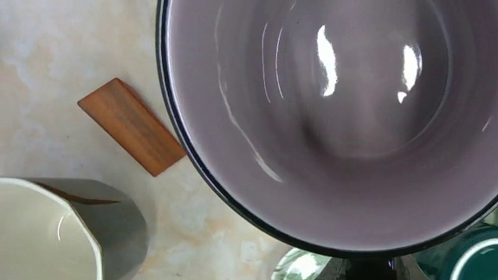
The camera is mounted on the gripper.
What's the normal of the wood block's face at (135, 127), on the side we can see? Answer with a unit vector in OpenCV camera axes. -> [0.20, 0.22, -0.96]
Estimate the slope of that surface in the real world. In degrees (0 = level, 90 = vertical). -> 23 degrees.
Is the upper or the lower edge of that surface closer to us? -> Upper.
